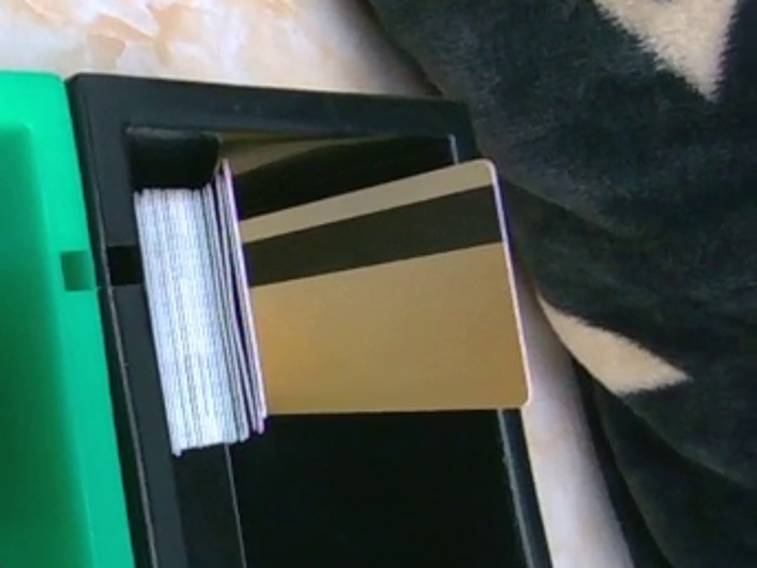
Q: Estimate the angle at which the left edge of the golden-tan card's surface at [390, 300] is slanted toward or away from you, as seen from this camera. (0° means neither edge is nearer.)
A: 32 degrees away.
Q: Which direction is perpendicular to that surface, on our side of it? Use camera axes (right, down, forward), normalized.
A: x=-0.53, y=0.05, z=-0.85
